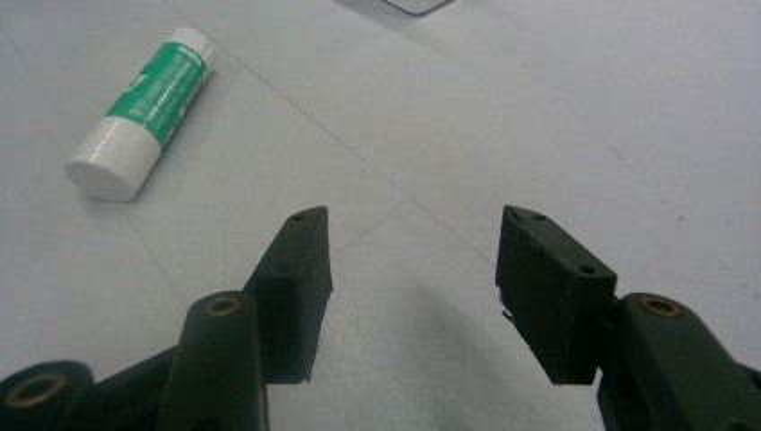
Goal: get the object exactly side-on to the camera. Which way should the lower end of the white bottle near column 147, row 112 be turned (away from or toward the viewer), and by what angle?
turn it 38° away from the viewer

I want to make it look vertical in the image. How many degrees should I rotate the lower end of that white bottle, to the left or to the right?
turn it 36° to the right

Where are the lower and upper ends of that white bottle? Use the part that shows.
column 88, row 194 and column 203, row 34

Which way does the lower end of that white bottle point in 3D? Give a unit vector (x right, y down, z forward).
[-0.13, 0.81, -0.57]

